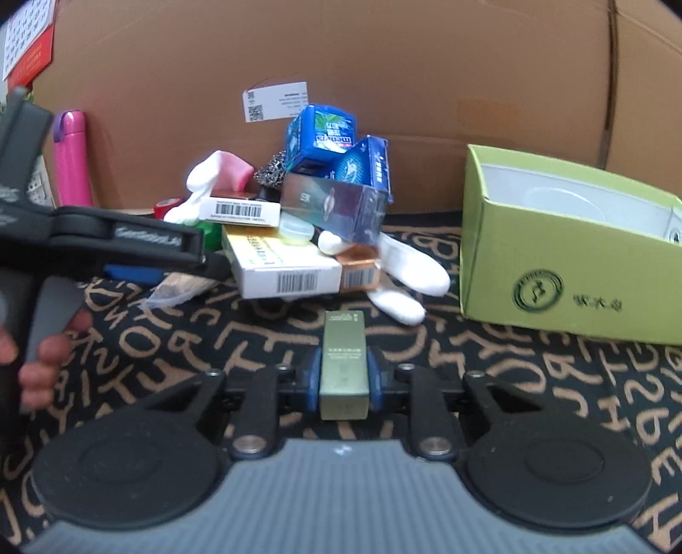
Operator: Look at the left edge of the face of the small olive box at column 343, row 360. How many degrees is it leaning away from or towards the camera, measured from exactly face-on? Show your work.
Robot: Normal (right, down, forward): (-0.01, -0.89, -0.46)
Result: Away by 1°
